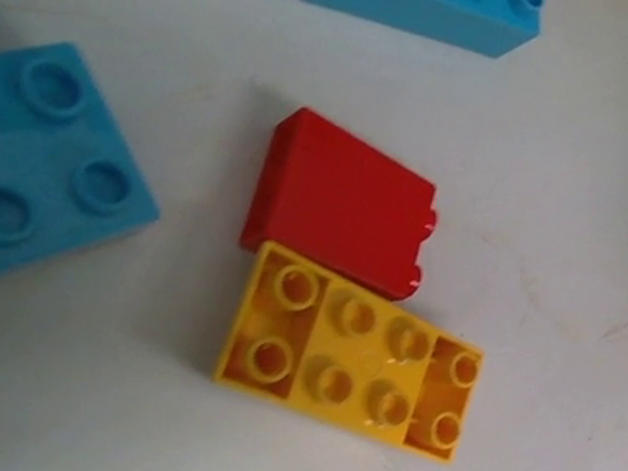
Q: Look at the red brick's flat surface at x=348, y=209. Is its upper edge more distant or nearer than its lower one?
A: More distant.
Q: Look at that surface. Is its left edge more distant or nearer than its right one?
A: Nearer.
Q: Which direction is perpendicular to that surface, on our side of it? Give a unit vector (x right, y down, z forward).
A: [0.43, -0.16, -0.89]
